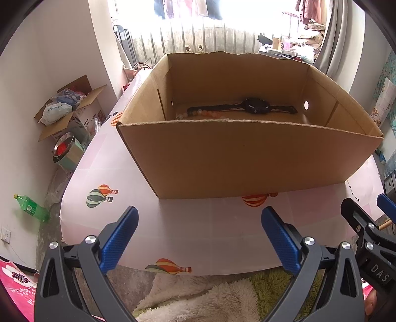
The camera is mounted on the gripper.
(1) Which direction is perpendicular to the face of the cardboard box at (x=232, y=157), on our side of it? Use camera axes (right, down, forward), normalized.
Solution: [0.01, 0.80, -0.60]
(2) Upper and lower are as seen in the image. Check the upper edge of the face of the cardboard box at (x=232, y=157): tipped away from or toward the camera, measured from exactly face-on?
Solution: Toward the camera.
